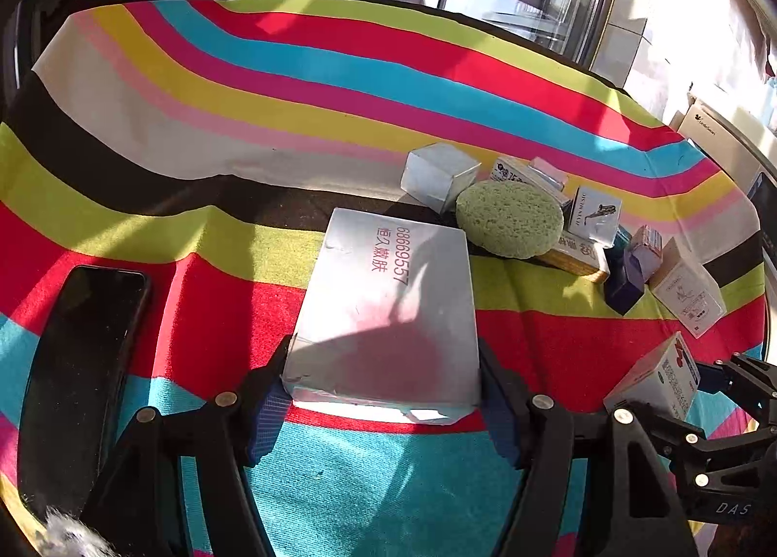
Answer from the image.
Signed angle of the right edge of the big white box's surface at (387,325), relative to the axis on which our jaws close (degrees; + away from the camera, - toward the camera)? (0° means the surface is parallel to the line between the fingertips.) 6
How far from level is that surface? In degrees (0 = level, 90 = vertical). 4 degrees
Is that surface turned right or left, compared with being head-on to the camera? Right
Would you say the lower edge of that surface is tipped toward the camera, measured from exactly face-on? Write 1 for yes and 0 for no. 1
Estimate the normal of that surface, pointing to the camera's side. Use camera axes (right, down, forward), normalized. [0.13, -0.59, -0.80]
